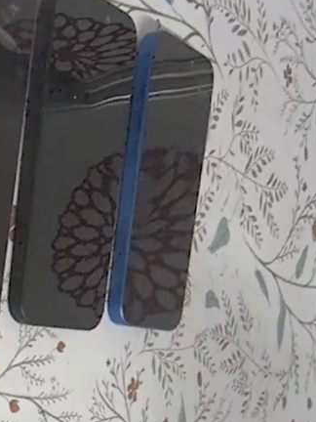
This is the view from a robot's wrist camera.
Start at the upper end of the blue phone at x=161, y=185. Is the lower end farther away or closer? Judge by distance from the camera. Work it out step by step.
Ends: lower x=141, y=327; upper x=184, y=28
Axis, upper to lower (right, down, forward): [-0.09, 0.98, -0.17]
Result: Closer

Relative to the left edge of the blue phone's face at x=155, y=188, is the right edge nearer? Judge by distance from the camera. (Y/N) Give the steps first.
Normal (right, down, forward): [0.90, 0.01, -0.44]
Result: N

